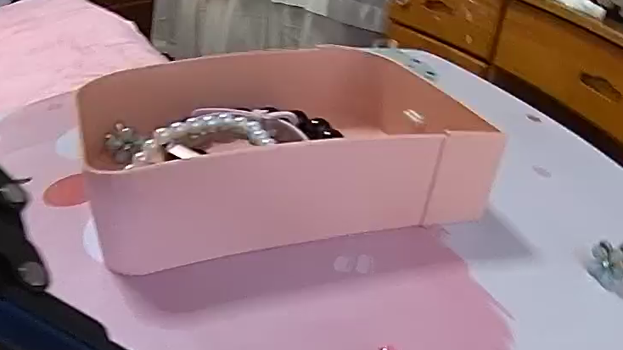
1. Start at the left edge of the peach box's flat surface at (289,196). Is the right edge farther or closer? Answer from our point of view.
Farther
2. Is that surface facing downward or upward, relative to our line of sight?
Down
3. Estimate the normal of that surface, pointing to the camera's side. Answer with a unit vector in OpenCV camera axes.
x=0.38, y=0.49, z=-0.78
